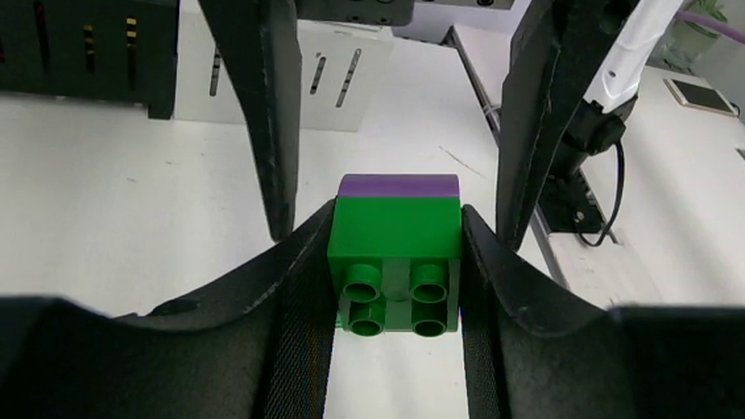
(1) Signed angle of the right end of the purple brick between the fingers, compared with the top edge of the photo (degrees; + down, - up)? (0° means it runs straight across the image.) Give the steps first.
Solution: Ends: right (459, 186); left (338, 186)
Result: 0
